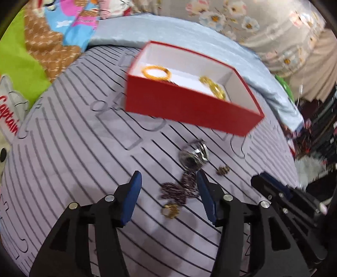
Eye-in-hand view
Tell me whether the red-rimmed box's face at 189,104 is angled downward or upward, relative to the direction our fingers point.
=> down
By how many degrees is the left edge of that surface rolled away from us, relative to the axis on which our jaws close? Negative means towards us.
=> 3
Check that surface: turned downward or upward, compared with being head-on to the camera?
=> down
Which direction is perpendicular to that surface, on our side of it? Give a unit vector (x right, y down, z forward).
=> x=-0.06, y=0.85, z=-0.53
